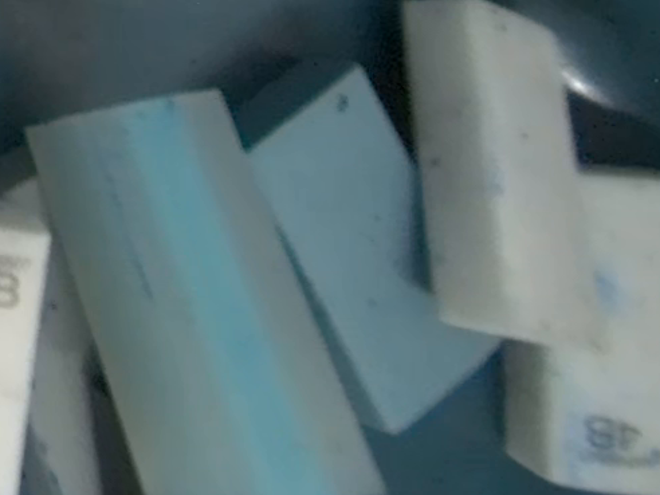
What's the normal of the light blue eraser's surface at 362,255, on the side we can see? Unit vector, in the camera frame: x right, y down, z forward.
x=0.71, y=0.24, z=-0.66

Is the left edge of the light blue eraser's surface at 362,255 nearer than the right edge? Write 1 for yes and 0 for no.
1

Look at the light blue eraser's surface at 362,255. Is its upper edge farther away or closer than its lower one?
closer

